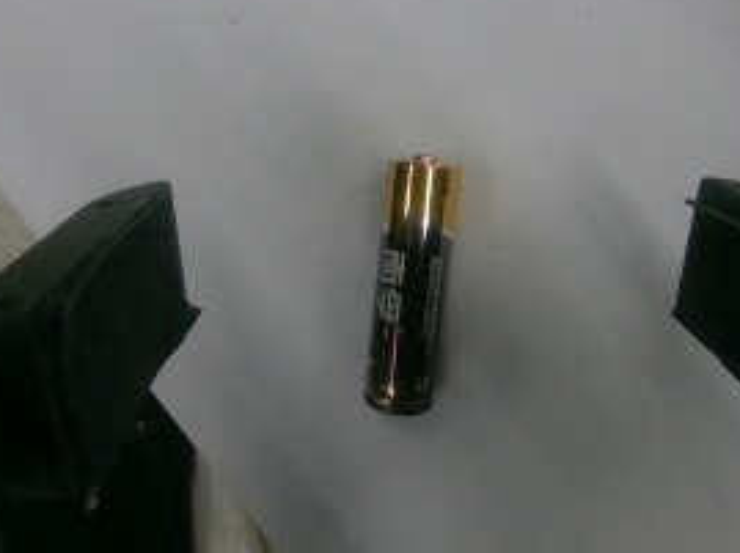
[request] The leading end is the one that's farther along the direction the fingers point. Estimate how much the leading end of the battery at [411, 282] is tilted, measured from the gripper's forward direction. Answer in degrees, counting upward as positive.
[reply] 75
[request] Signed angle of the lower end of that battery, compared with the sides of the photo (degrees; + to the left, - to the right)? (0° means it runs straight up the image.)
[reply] 6
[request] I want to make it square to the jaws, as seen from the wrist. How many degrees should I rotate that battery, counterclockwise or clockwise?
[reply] Turn it 5 degrees CCW.
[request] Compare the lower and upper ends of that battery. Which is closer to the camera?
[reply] Upper.
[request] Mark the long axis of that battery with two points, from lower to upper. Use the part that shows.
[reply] [397, 414] and [424, 155]
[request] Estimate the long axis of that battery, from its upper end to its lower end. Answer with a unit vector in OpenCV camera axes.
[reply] [-0.10, 0.99, 0.14]
